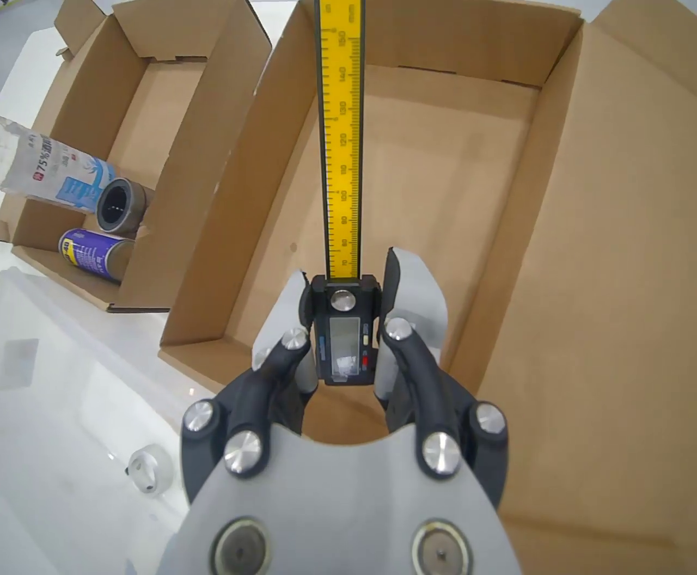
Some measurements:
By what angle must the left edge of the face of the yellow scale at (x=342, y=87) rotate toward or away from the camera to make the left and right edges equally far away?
turn it 2° away from the camera
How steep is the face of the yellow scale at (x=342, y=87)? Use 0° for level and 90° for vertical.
39°
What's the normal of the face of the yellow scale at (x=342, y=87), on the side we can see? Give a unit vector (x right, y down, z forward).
x=0.05, y=0.51, z=-0.86
